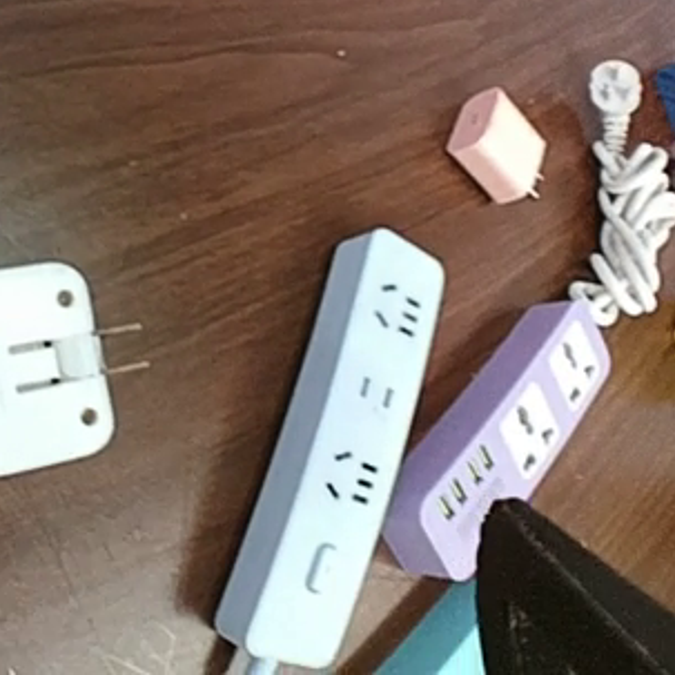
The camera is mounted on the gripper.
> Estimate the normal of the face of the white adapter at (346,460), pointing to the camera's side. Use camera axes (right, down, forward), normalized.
x=0.62, y=-0.07, z=-0.78
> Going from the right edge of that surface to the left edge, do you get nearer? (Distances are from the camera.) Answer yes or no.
Yes
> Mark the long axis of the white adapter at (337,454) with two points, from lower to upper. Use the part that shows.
(261,673) and (398,232)
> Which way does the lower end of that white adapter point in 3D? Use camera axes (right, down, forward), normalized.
x=-0.26, y=0.92, z=-0.30
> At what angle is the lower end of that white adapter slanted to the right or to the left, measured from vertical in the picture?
17° to the left
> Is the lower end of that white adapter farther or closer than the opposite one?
Closer
